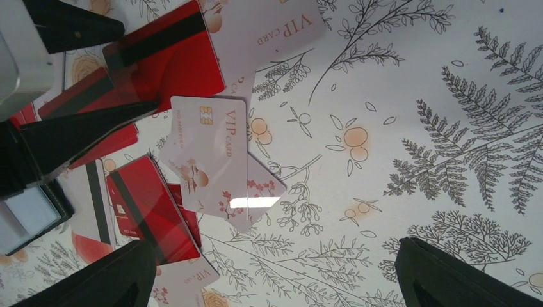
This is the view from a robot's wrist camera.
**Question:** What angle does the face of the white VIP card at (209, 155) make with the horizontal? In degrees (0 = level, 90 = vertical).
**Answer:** 0 deg

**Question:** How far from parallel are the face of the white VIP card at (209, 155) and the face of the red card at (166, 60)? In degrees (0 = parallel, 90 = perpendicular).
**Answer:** 0 deg

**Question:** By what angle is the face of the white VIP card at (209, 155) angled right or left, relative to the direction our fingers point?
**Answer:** 17 deg left

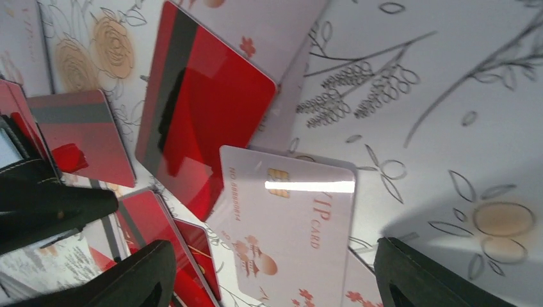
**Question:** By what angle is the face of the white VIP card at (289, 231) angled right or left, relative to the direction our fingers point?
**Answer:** 27 deg left

